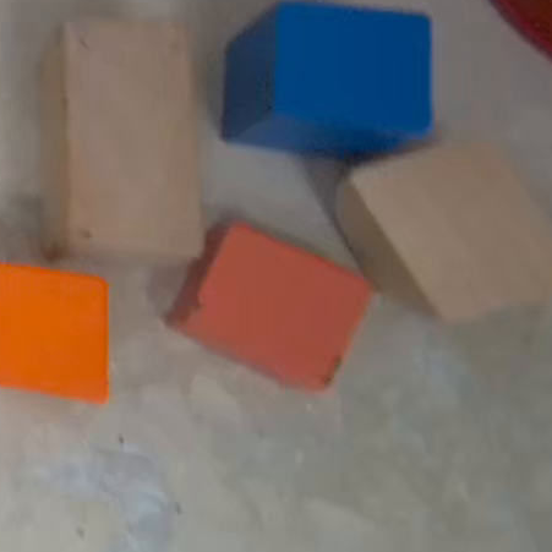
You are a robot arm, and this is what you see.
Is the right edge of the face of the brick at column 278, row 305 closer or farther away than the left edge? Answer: farther away
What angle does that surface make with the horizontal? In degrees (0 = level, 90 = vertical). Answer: 2°
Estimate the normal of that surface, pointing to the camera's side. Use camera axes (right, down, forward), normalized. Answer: [0.37, -0.12, -0.92]
